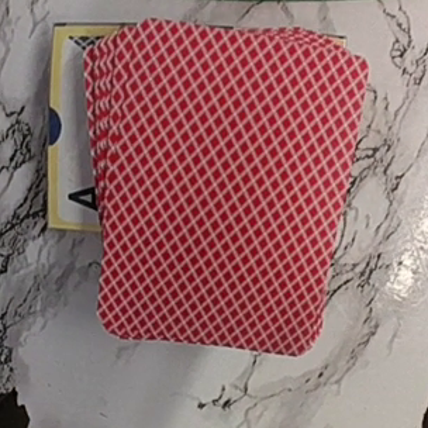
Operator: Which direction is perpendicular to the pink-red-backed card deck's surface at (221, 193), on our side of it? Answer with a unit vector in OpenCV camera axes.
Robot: (-0.04, 0.22, -0.97)
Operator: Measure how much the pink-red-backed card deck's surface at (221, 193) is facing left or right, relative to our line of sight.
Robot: left by 1 degree
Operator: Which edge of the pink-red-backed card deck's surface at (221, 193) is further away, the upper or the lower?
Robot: lower
